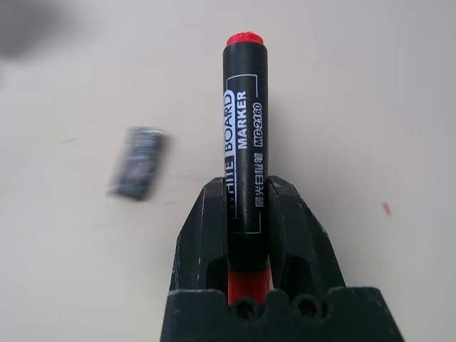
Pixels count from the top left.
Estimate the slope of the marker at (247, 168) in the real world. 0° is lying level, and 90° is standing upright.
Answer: 7°
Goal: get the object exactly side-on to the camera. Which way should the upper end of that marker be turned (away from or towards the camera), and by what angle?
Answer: Turn it 5° towards the camera
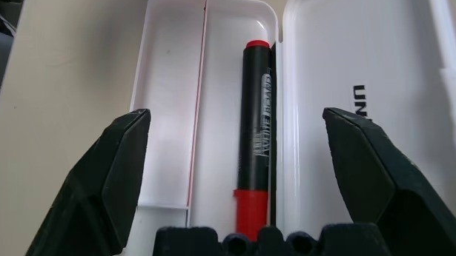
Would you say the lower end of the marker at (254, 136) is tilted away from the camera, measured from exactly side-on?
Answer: Nope
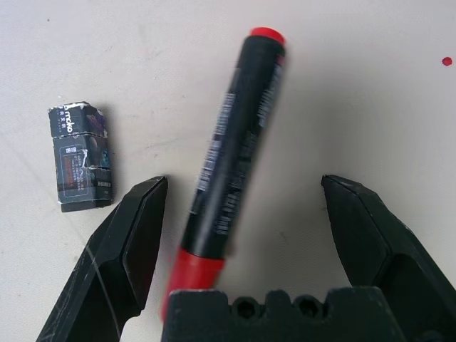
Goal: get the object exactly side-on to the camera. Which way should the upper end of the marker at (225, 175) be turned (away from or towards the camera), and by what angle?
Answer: Turn it 1° towards the camera
